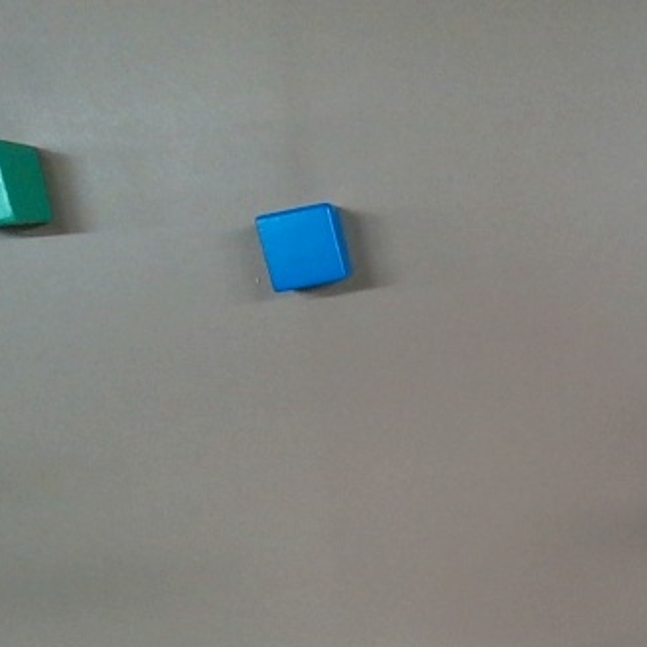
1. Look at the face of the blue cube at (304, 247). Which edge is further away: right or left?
Left
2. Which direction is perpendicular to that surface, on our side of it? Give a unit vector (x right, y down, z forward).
(-0.15, 0.10, -0.98)
